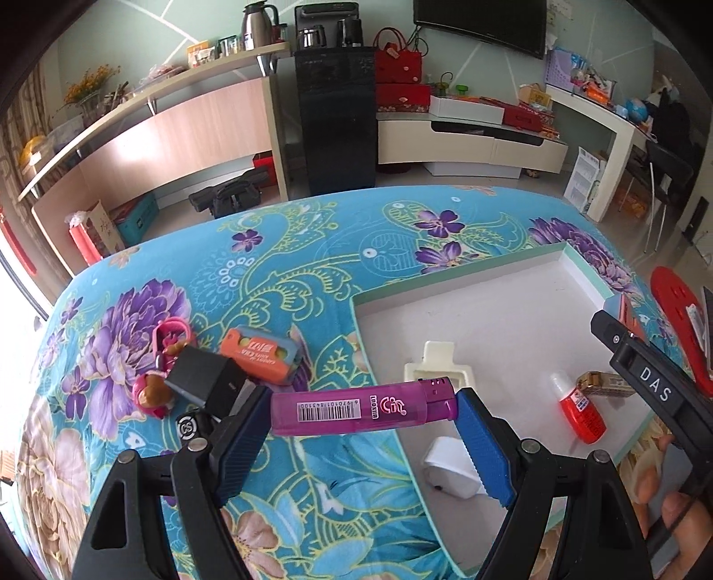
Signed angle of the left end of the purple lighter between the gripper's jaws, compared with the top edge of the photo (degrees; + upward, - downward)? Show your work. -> Ends: left (271, 415); right (455, 396)
Result: -6
